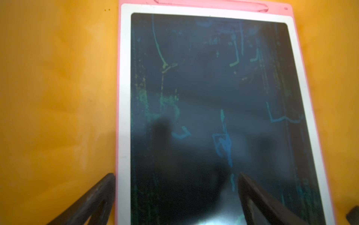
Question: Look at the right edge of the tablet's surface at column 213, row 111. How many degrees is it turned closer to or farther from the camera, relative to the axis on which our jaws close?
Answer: farther by 9 deg

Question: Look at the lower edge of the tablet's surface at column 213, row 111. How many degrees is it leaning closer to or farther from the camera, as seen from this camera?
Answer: closer by 9 deg

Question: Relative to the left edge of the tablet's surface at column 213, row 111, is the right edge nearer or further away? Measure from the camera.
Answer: further away

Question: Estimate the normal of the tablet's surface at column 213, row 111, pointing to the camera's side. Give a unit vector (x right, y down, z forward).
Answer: (0.16, -0.14, -0.98)

